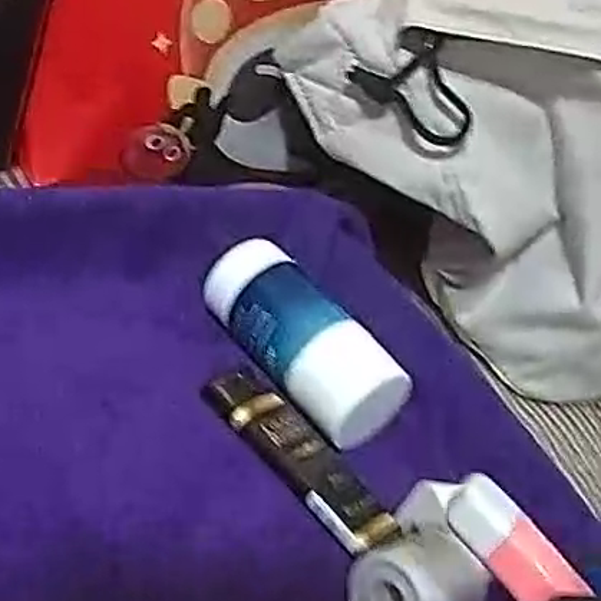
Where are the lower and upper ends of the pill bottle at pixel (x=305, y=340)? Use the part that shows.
(x=384, y=429) and (x=222, y=254)
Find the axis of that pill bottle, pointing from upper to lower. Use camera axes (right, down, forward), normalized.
x=0.62, y=0.64, z=-0.45
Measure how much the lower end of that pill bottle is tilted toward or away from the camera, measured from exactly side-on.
Toward by 25 degrees
